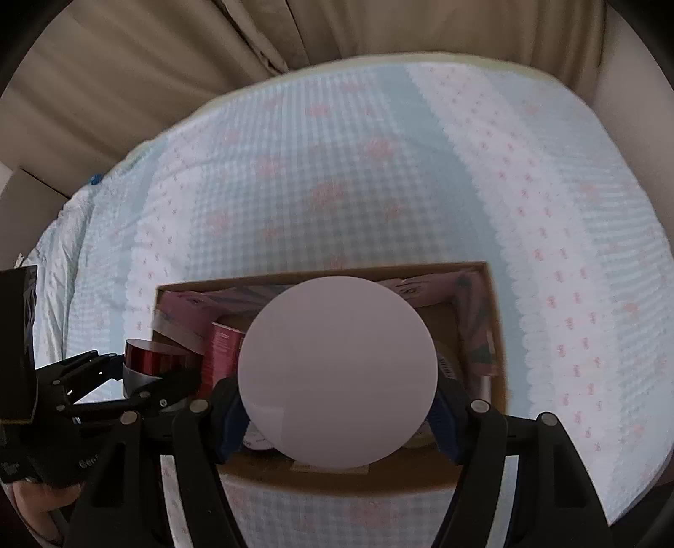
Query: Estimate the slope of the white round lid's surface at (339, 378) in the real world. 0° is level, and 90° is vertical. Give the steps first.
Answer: Normal (right, down, forward): (-0.05, -0.34, -0.94)
Up: (-0.20, -0.30, -0.93)
Result: 9°
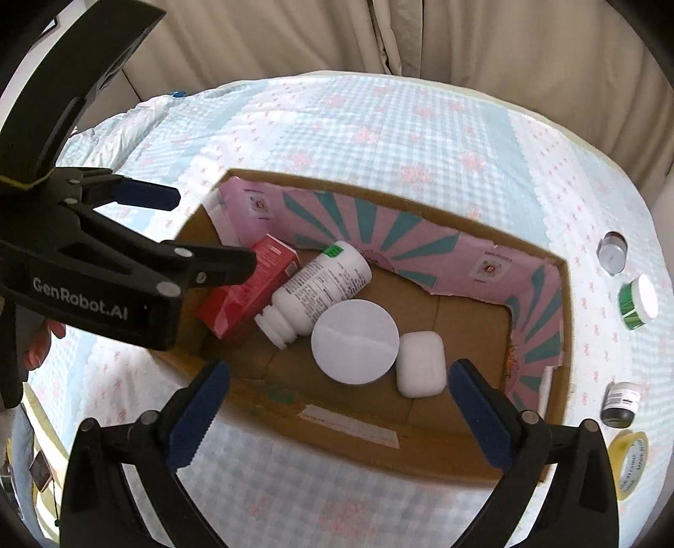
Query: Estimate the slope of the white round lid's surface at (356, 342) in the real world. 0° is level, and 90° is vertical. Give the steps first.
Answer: Normal (right, down, forward): (-0.06, -0.47, -0.88)
Up: (-0.10, -0.45, -0.89)
Result: 3°
